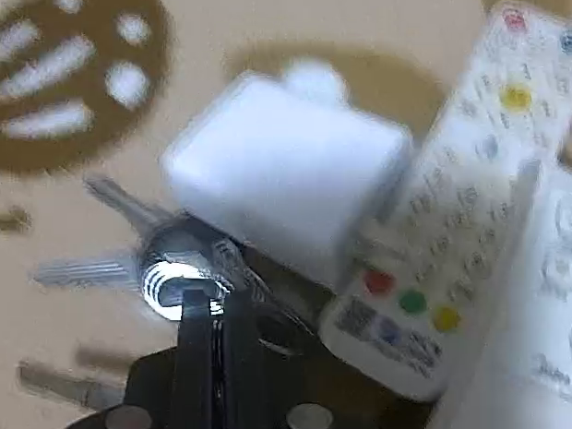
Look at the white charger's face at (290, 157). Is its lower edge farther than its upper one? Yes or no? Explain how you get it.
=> Normal (right, down, forward): (-0.10, -0.59, -0.80)
Result: No.
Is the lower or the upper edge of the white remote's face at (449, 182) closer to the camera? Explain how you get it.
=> Normal (right, down, forward): (-0.14, -0.39, -0.91)
Result: The lower edge.
